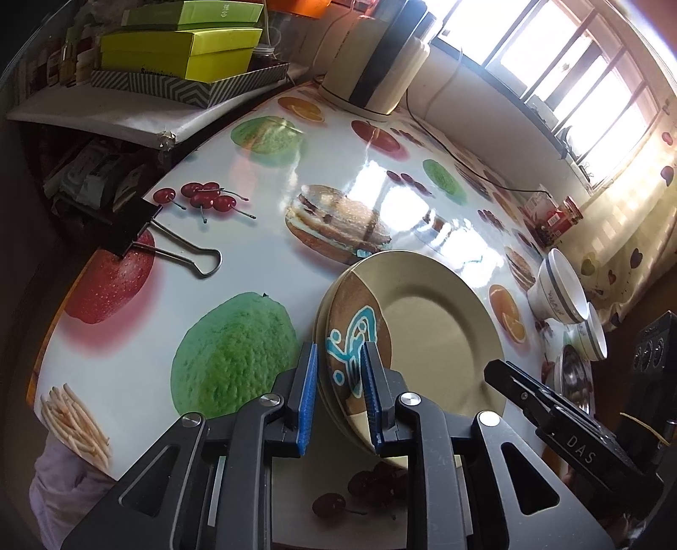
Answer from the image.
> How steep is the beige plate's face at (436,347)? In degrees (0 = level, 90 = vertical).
7°.
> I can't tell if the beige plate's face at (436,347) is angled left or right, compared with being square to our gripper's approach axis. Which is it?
Right.
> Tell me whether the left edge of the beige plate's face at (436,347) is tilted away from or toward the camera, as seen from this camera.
Toward the camera.
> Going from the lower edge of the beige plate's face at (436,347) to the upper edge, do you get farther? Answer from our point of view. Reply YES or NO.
YES
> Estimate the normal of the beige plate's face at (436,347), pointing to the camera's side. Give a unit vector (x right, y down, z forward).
[0.30, -0.44, -0.85]
